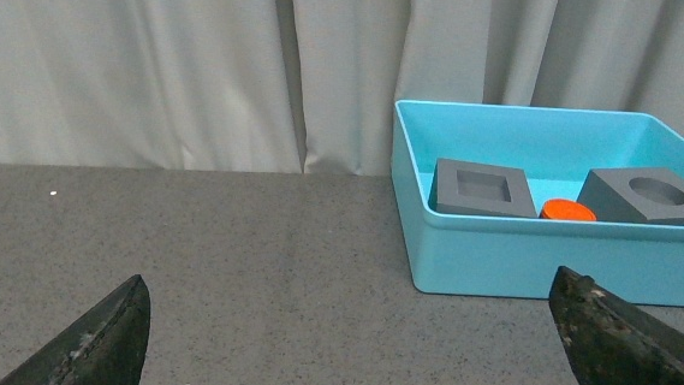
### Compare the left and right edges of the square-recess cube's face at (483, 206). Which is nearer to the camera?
Left

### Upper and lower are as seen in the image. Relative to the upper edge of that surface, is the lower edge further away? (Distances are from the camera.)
No

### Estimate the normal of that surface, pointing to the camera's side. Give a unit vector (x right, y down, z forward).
[0.09, -0.84, -0.53]

